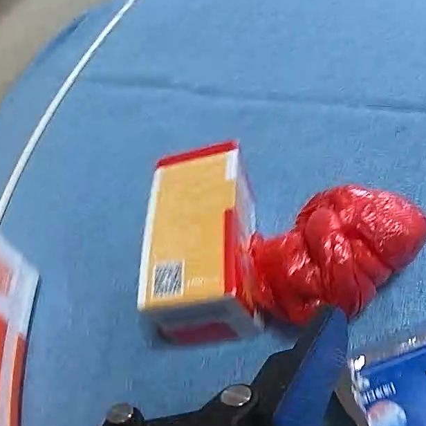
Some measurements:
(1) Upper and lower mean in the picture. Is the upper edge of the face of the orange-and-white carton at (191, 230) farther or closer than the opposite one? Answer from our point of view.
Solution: Farther.
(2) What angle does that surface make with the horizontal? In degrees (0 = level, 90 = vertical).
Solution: 2 deg.
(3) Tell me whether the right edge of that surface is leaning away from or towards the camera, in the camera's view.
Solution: Towards.
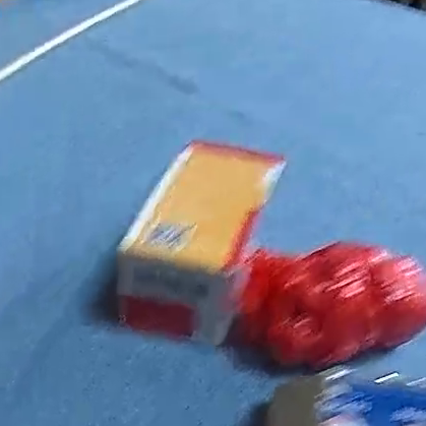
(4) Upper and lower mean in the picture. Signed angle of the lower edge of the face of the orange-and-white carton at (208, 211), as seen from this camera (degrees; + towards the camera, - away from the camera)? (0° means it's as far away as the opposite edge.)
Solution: 51
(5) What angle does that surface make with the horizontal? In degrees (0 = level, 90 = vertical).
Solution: 3 deg.
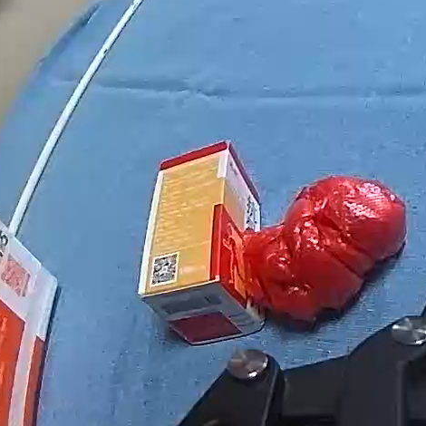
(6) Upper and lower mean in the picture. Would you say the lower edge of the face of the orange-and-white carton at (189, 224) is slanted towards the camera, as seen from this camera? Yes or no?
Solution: Yes.
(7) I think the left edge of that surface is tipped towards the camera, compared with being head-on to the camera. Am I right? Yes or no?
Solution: No.
